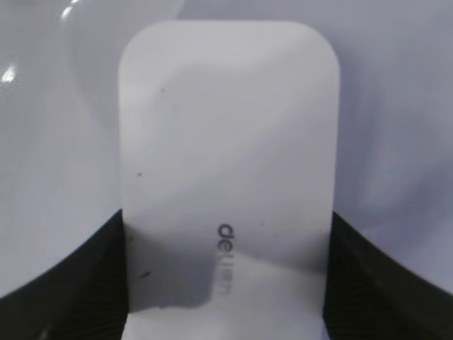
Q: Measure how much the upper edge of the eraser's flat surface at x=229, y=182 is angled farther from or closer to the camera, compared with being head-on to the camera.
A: Closer to the camera by 11°.
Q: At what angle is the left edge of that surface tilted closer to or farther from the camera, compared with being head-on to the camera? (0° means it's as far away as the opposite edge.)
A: Farther from the camera by 1°.
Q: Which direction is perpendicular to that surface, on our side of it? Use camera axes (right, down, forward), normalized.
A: [-0.02, 0.15, -0.99]
